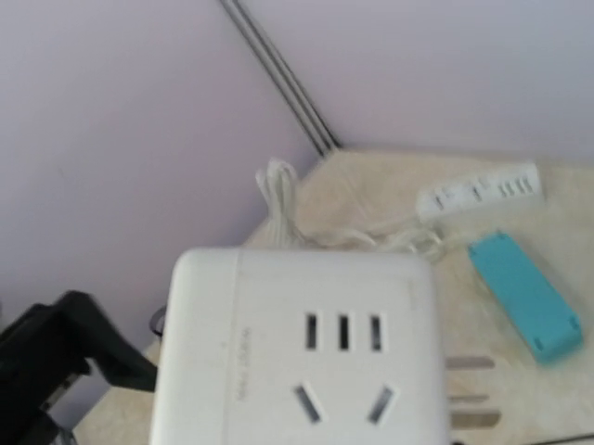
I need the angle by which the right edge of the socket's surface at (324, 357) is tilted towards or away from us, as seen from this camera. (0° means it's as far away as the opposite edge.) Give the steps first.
Normal (right, down, forward): x=0.05, y=-0.57, z=-0.82
Result: away by 6°

